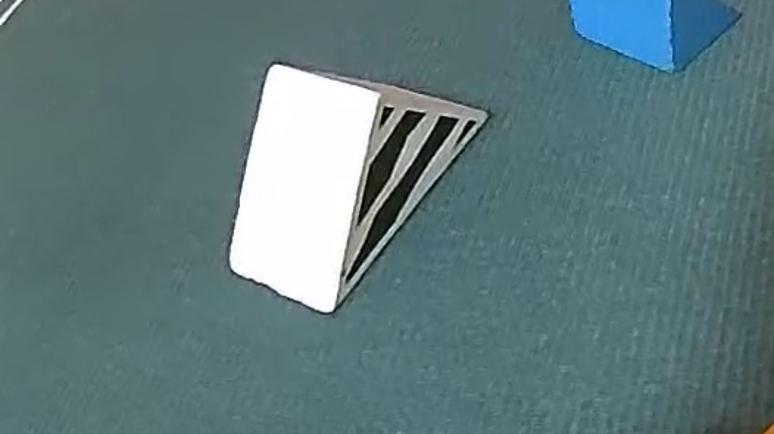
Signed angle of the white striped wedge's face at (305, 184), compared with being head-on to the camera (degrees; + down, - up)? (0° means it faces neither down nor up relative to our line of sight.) 0
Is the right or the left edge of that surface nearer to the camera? the right edge
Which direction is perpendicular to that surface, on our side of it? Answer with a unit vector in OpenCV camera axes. (-0.56, 0.03, -0.83)
